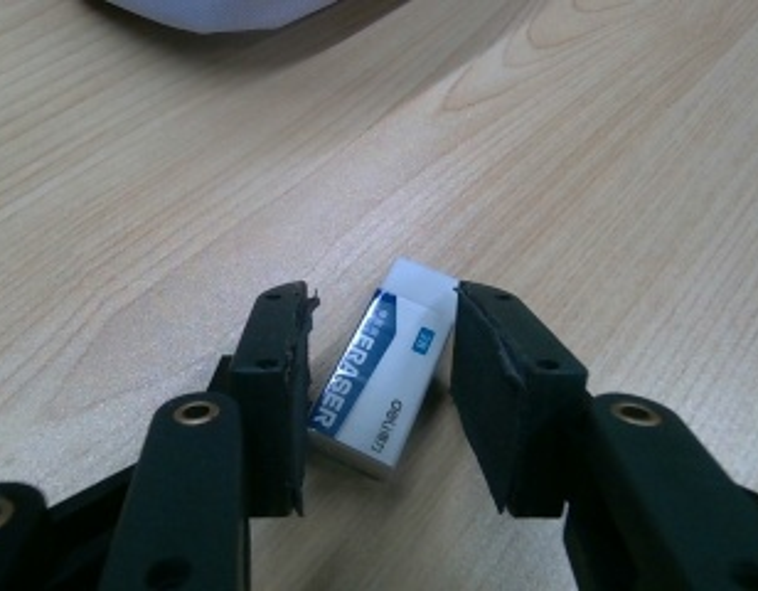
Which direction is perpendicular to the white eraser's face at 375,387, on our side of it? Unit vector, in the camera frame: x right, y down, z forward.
x=0.14, y=-0.49, z=-0.86

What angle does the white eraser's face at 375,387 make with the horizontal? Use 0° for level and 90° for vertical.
1 deg

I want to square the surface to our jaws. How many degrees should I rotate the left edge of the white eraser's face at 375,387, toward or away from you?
turn it 3 deg away from me

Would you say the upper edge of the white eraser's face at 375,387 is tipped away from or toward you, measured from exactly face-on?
away from me

